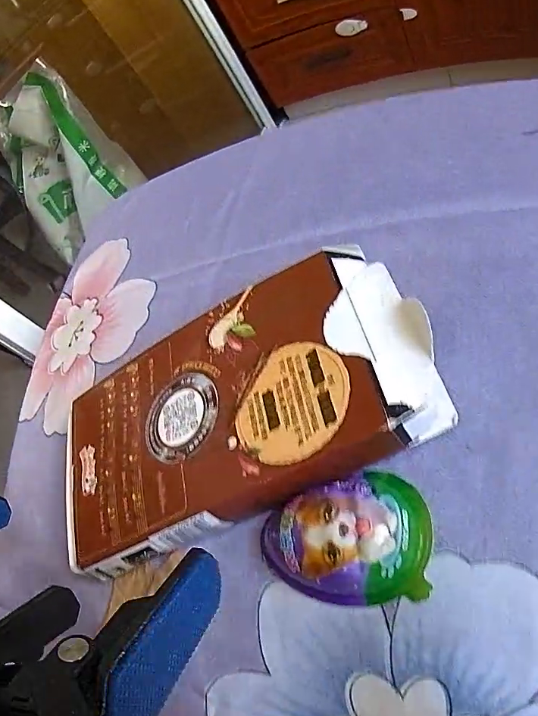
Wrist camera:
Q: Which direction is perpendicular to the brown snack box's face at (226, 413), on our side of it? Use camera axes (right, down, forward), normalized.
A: (-0.49, -0.48, -0.73)
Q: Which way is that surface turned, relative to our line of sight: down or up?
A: up
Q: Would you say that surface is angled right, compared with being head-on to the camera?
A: no
